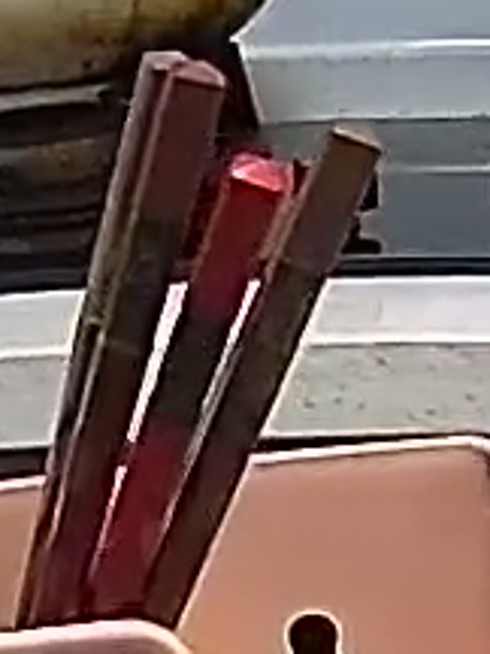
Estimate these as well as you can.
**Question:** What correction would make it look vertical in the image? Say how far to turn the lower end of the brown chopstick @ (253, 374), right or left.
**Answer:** Turn it 23 deg right

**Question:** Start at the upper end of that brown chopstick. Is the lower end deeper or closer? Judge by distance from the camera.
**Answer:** Deeper

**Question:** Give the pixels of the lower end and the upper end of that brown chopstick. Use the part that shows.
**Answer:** (152, 621) and (356, 130)

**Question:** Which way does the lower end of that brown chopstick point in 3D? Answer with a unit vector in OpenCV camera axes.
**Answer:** (-0.34, 0.86, 0.39)

